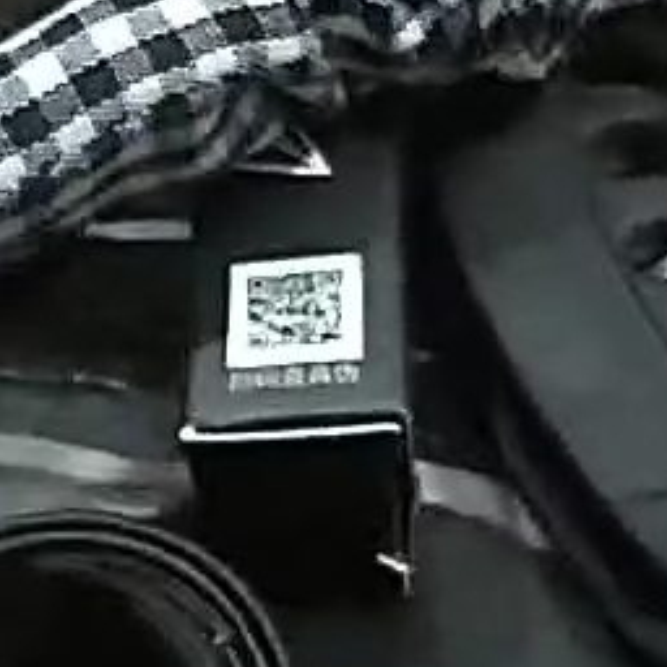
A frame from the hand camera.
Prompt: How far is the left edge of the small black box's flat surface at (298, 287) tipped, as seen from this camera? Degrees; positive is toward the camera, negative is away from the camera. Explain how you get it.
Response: Normal (right, down, forward): x=-0.13, y=-0.61, z=-0.78
Result: -11

